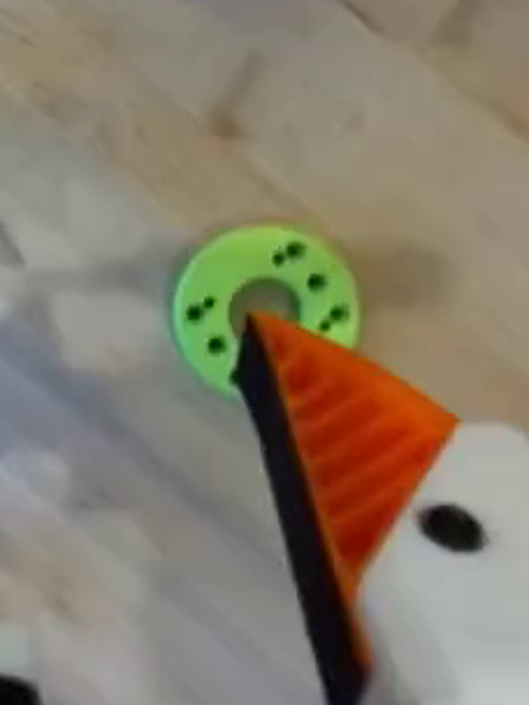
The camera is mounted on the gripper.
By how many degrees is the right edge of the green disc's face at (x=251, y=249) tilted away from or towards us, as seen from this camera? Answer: Away from us by 8 deg.
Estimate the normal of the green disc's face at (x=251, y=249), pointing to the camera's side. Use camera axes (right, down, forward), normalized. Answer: (0.15, 0.11, -0.98)
